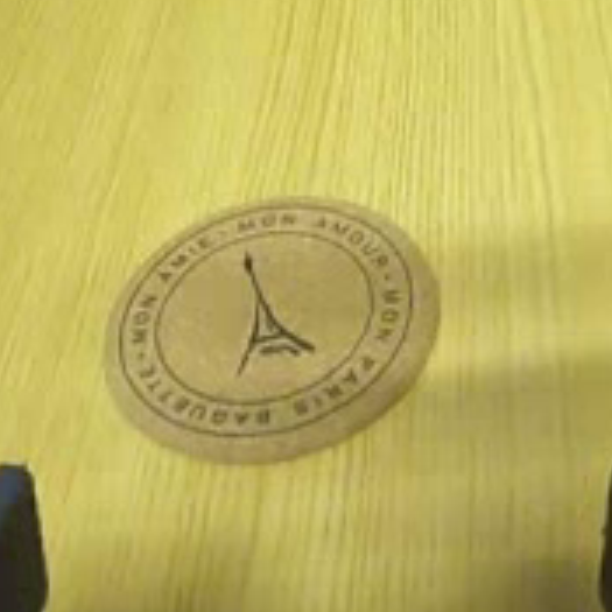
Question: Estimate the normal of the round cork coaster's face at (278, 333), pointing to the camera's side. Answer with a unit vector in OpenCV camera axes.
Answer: x=-0.29, y=-0.54, z=-0.79

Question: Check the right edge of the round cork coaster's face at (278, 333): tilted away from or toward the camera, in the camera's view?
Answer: toward the camera

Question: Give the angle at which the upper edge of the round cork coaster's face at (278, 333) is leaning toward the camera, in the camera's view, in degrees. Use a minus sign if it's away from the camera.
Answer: -33

